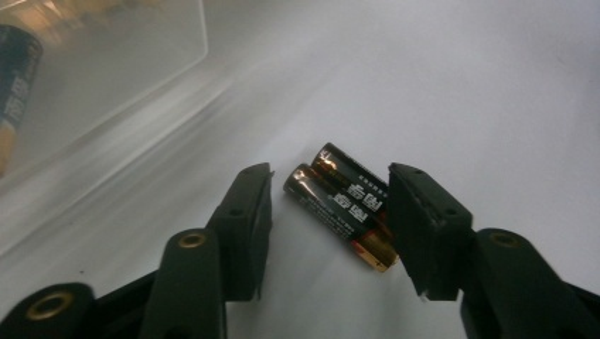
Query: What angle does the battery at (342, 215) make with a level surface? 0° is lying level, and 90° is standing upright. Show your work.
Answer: Ends: right (395, 262); left (293, 172)
Axis, left to right (right, down, forward): x=0.74, y=0.64, z=-0.20
Up: x=0.14, y=-0.44, z=-0.89
Result: 0°
